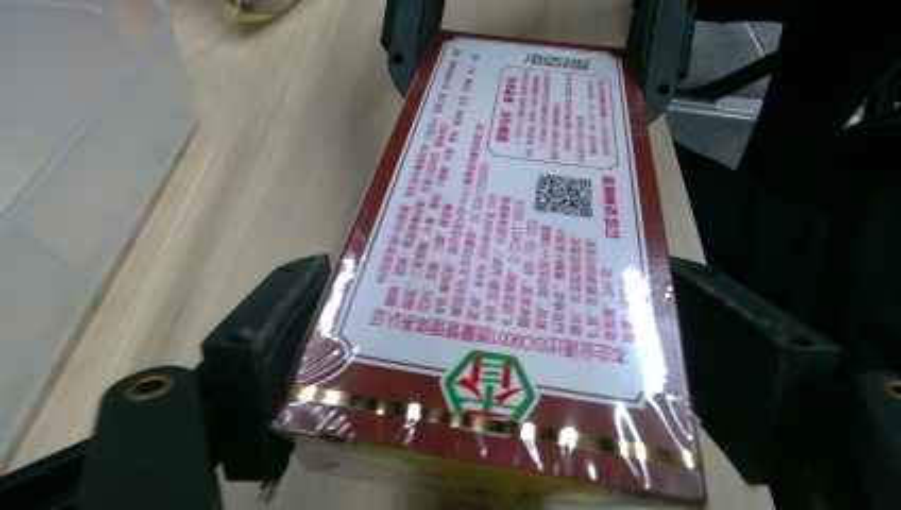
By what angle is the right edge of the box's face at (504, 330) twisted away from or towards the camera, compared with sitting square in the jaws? 1° away from the camera
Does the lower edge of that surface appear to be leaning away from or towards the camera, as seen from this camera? towards the camera
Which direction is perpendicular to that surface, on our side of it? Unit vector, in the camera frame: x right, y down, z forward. x=0.01, y=-0.63, z=-0.78
